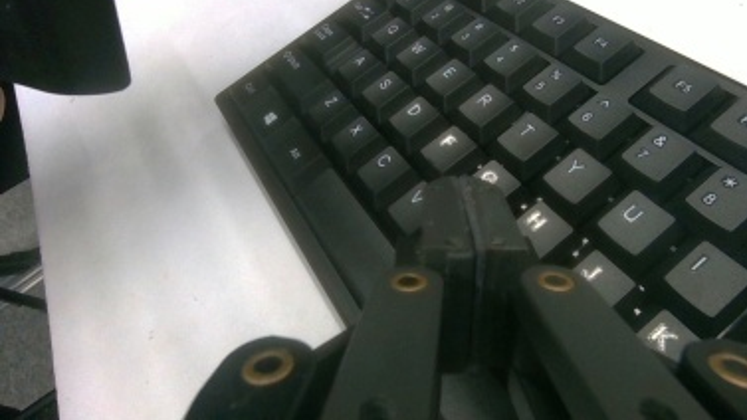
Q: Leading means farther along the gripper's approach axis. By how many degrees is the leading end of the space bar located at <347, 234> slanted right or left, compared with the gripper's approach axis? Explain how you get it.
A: Ends: upper <311, 179>; lower <384, 289>
Axis, lower to upper (right, down, forward): (-0.49, -0.65, 0.58)
Fingers: (0.10, -0.37, 0.92)
Result: left by 37°
